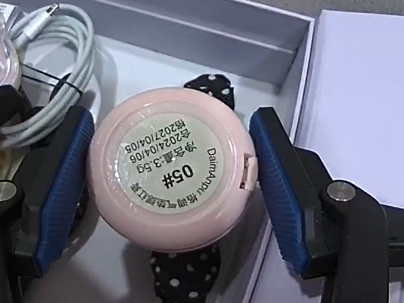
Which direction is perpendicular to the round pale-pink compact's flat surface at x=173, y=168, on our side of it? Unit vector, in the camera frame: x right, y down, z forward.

(-0.03, -0.27, -0.96)

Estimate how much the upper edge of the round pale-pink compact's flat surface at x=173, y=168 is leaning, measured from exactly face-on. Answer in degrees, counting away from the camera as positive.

13

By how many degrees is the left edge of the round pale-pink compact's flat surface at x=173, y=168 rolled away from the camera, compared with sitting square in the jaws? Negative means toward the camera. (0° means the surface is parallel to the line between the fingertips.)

6

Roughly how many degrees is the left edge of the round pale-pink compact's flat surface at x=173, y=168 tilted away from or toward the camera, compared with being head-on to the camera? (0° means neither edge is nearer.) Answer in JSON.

{"direction": "away", "degrees": 6}

